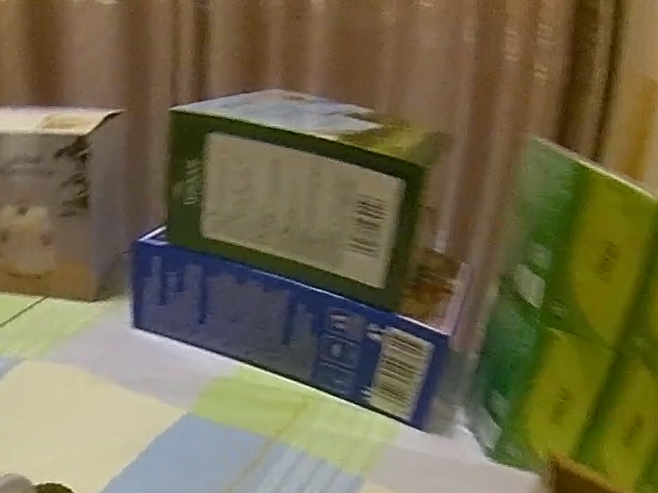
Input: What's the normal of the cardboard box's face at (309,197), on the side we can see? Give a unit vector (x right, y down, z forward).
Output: [-0.26, 0.26, -0.93]
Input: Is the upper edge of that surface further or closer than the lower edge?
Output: Closer.
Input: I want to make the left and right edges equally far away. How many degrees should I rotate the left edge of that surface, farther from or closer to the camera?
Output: Turn it 16 degrees closer to the camera.
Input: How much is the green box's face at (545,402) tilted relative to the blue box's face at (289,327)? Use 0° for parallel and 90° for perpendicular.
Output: 20 degrees.
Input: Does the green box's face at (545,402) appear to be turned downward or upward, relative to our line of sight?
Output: Down.
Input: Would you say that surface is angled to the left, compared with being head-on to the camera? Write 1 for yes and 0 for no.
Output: 0
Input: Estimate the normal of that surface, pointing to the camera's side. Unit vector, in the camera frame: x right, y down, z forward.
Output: [0.09, 0.29, -0.95]
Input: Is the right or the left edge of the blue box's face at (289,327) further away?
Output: Left.
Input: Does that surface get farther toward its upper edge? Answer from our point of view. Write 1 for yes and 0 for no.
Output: 0
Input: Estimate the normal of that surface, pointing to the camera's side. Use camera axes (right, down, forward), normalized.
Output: [-0.25, 0.23, -0.94]
